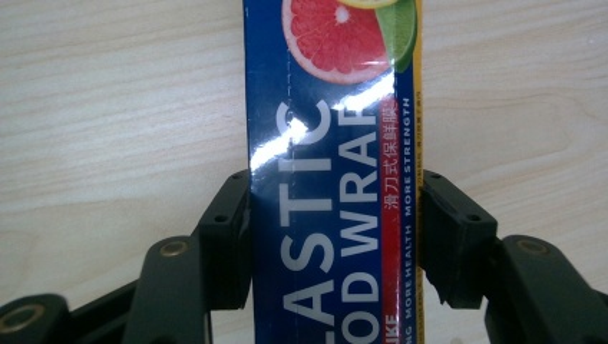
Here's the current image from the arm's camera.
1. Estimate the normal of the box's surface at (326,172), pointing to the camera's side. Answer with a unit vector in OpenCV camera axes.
x=0.02, y=-0.02, z=-1.00
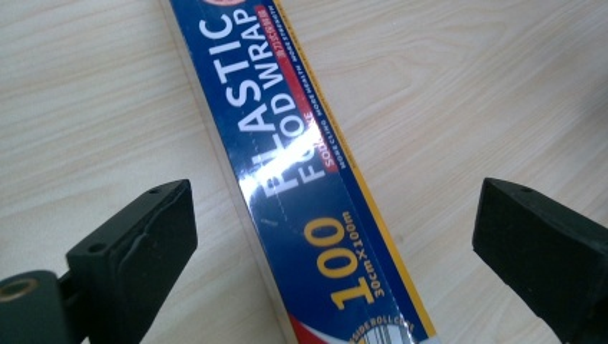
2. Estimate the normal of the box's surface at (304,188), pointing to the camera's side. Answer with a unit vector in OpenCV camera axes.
x=0.15, y=-0.26, z=-0.95
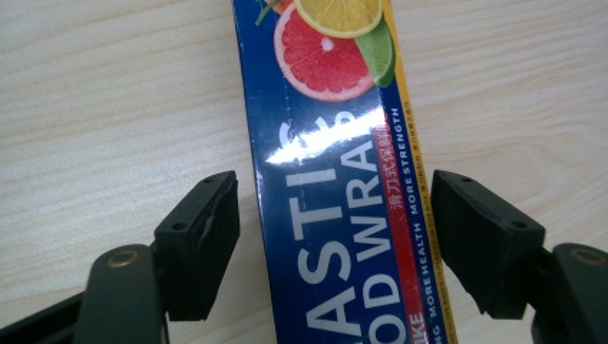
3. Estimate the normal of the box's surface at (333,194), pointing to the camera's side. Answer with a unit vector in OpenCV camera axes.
x=0.09, y=-0.17, z=-0.98
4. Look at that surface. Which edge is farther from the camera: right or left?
the right edge
